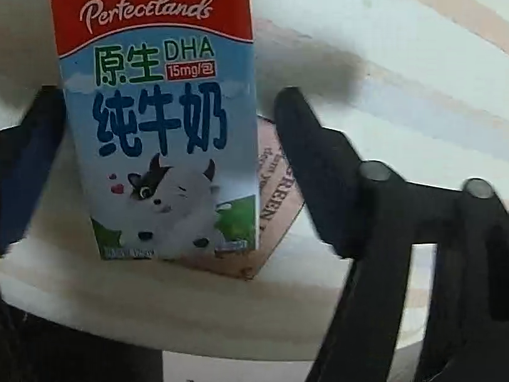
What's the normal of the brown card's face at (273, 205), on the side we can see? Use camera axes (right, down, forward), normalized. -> (0.16, 0.52, -0.84)
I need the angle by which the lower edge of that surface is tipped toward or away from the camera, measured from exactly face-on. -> away by 34 deg
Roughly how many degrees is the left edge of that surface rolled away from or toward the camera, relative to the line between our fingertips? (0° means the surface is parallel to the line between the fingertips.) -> away by 3 deg
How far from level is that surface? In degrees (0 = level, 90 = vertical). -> 3 deg
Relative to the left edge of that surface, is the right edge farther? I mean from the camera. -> yes
